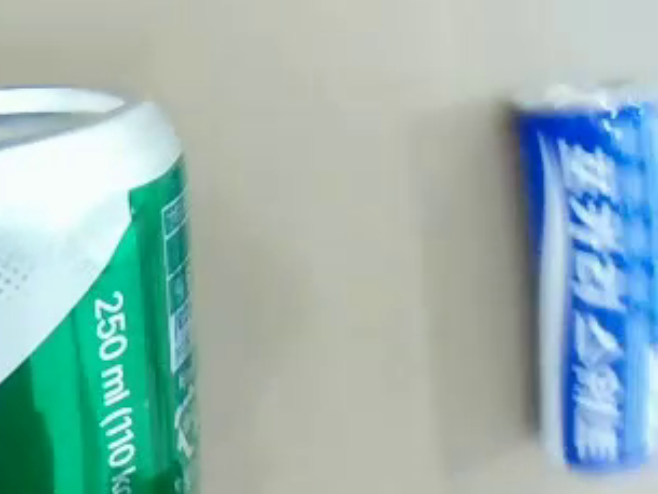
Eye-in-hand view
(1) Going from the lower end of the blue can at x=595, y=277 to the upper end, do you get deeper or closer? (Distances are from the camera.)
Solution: Closer.
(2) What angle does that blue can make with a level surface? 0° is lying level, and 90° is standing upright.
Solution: 0 degrees.
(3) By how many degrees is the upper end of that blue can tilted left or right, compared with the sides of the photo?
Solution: 2 degrees left.
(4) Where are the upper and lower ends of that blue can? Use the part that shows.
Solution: x=576, y=85 and x=590, y=471
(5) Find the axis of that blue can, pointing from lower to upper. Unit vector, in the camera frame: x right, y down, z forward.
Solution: x=-0.15, y=-0.96, z=-0.24
